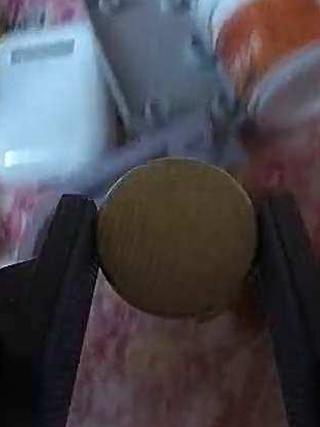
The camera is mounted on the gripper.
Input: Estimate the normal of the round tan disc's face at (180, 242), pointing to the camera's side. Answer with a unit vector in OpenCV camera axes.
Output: x=-0.06, y=0.00, z=-1.00
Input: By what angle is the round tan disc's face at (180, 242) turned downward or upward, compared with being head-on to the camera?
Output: 2° downward
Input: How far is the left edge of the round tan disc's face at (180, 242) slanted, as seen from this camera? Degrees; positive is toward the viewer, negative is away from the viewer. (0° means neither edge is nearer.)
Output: -2
